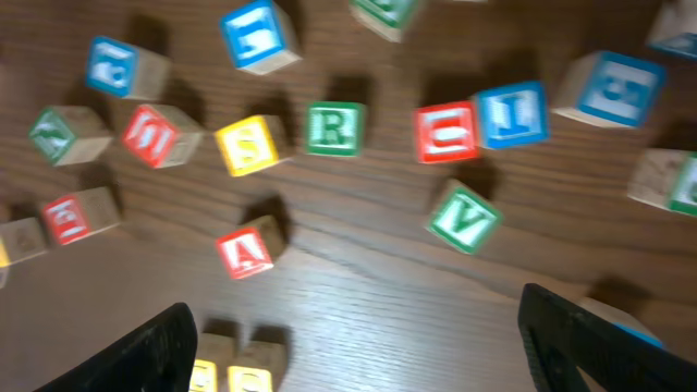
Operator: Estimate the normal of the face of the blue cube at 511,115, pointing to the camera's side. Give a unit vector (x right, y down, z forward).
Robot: [-0.18, 0.18, -0.97]
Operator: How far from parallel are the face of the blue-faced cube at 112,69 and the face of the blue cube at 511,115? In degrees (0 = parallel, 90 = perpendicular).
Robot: 0°.
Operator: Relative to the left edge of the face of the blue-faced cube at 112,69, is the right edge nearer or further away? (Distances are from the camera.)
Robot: Nearer.
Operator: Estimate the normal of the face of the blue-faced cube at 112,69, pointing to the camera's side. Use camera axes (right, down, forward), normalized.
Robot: [-0.17, 0.18, -0.97]
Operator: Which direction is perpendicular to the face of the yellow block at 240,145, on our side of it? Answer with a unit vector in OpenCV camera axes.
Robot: [-0.18, 0.19, -0.97]
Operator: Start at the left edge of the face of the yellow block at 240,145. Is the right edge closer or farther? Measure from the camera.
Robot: Closer.
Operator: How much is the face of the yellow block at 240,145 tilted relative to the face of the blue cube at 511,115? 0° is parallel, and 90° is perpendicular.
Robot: 0°.
